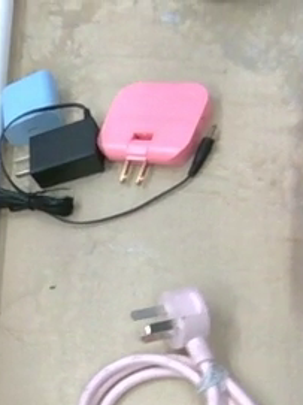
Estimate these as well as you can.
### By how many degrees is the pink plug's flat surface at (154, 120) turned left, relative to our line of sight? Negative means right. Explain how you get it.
Normal (right, down, forward): x=-0.23, y=-0.47, z=-0.85
Result: 17

